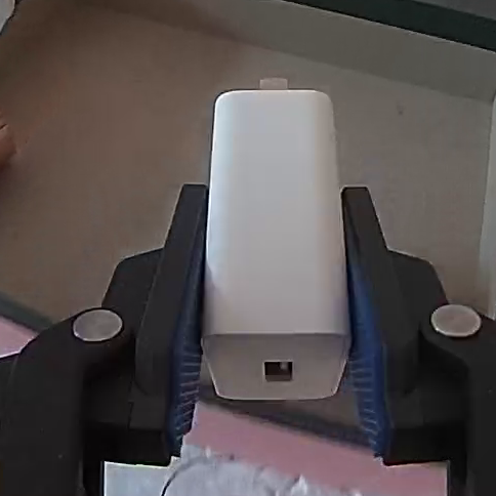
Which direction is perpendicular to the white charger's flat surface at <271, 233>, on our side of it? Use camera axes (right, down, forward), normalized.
(-0.09, -0.49, -0.87)
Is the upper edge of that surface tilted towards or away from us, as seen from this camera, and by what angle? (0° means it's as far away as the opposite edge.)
away by 31 degrees
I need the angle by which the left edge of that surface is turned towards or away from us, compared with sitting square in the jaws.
away by 4 degrees
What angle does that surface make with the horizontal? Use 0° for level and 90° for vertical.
8 degrees
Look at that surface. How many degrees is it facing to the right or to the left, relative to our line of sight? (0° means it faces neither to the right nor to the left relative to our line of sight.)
left by 4 degrees
